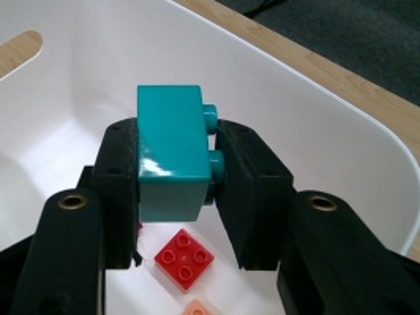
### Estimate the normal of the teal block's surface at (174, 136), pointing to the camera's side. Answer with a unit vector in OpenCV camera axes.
(0.15, -0.56, -0.81)

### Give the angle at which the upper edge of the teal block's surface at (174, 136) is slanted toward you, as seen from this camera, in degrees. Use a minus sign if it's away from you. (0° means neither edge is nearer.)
-38

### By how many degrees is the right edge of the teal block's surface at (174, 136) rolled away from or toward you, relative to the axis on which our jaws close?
0 degrees

